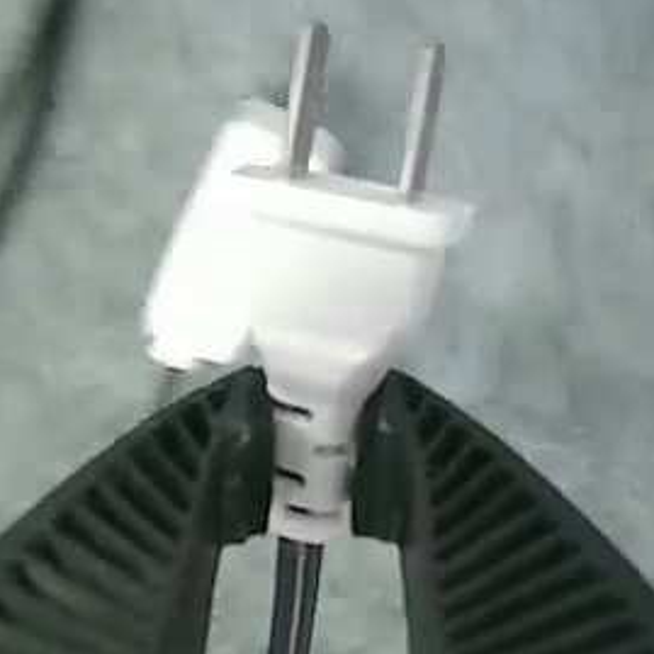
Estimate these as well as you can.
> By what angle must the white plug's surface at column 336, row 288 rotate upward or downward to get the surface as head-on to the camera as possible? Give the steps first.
Normal (right, down, forward): x=-0.19, y=0.37, z=-0.91
Result: Turn it 20° upward.
